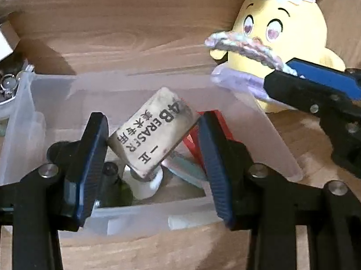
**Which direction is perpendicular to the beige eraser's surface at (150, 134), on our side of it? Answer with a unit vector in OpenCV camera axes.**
[0.02, -0.33, -0.94]

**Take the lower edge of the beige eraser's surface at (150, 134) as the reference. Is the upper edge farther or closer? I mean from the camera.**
Farther.

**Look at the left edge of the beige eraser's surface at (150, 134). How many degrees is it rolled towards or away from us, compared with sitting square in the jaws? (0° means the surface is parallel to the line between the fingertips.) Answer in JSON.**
{"direction": "away", "degrees": 4}

